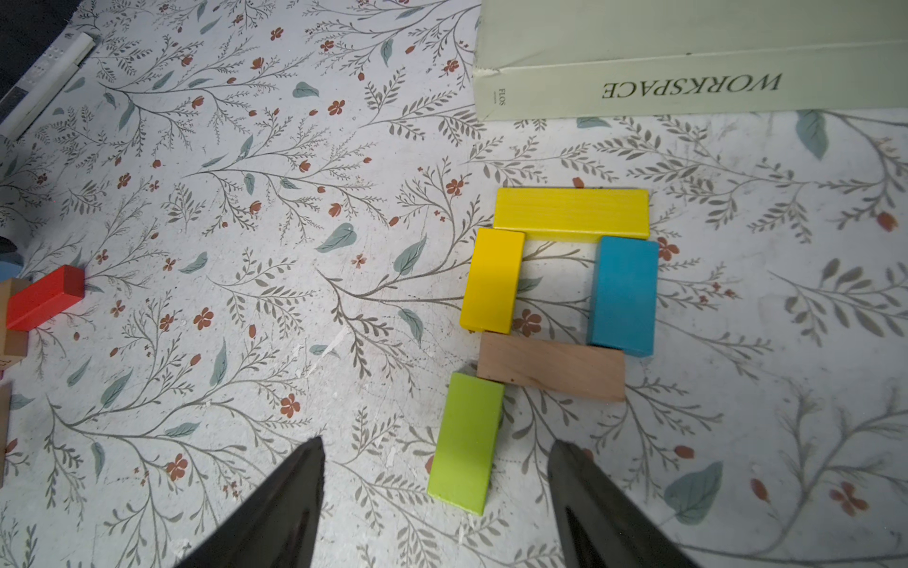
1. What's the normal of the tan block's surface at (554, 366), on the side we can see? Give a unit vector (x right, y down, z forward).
(-0.17, -0.31, -0.94)
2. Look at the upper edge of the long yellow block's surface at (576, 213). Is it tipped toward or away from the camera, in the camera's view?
Away
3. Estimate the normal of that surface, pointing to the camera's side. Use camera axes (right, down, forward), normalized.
(-0.17, -0.31, -0.94)
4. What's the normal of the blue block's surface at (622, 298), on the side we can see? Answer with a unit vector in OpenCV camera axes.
(-0.20, -0.30, -0.93)
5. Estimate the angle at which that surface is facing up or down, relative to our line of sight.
16 degrees up
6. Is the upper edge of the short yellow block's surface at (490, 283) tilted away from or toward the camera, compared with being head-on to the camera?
Away
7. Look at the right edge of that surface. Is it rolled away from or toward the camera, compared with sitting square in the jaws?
Toward
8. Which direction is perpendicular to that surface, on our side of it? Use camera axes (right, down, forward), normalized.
(-0.16, -0.30, -0.94)
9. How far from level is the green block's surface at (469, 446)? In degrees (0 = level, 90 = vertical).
0 degrees
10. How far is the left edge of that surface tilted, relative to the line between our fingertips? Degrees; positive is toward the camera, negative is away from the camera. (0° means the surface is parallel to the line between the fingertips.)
-12
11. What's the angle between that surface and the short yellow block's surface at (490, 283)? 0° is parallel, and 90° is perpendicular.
1 degree
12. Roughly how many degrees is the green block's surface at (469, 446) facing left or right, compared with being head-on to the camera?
7 degrees left
